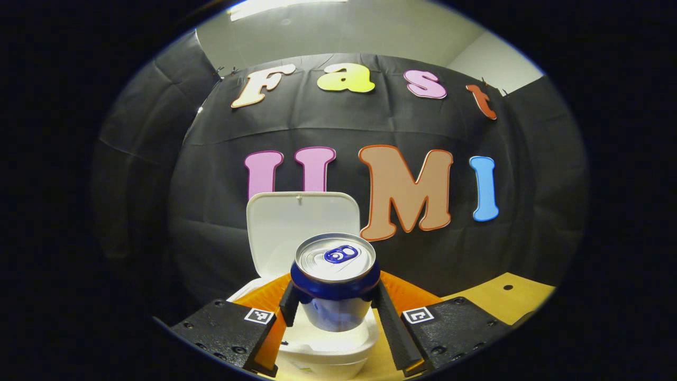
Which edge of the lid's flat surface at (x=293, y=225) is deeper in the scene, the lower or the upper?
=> lower
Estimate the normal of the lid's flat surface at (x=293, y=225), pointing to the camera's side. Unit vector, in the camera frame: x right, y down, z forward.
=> (0.06, 0.08, -0.99)
